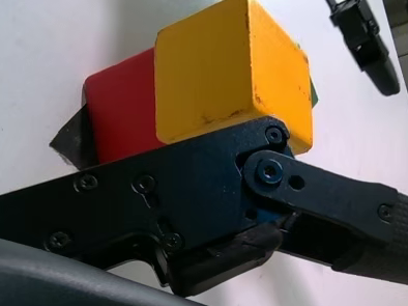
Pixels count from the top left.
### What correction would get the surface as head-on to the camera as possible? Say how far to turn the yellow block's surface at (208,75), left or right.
turn it right by 41°

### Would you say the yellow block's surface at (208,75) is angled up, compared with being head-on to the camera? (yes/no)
yes

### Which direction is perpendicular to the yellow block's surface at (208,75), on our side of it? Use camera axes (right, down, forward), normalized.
x=-0.62, y=-0.24, z=-0.74

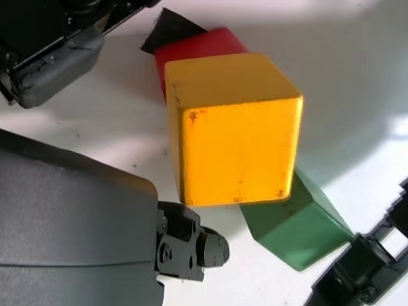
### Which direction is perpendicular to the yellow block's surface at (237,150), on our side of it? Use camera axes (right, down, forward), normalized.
x=0.18, y=0.56, z=-0.81

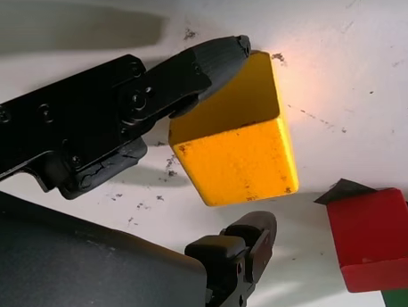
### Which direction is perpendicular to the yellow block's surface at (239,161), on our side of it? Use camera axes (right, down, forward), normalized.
x=-0.03, y=0.70, z=-0.72

